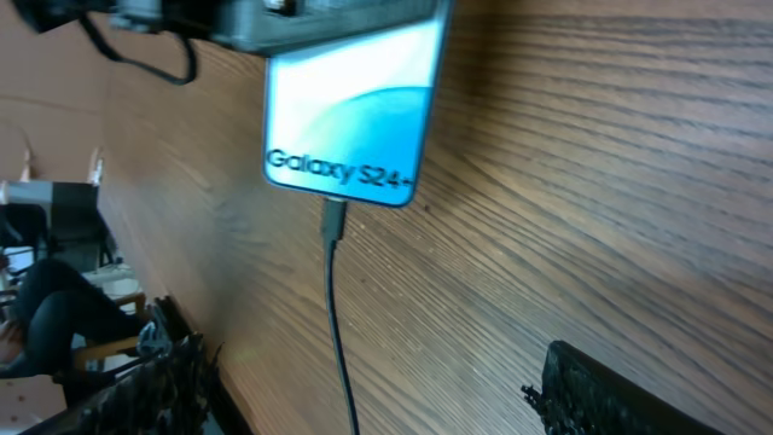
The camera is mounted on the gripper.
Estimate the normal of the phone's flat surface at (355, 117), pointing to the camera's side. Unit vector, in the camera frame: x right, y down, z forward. x=-0.12, y=0.30, z=-0.95
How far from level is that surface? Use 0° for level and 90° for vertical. 36 degrees
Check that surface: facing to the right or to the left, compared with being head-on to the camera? Left
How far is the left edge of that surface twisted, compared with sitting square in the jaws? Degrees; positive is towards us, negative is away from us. -7
